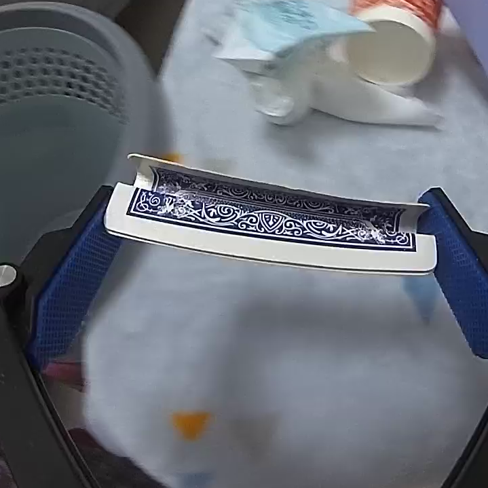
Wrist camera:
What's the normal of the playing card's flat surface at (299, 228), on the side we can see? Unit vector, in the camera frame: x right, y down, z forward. (0.02, -0.44, -0.90)
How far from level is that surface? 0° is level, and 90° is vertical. 6°
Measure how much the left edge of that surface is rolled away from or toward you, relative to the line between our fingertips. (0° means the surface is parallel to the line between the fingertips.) 3° toward me
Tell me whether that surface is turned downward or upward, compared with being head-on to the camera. upward
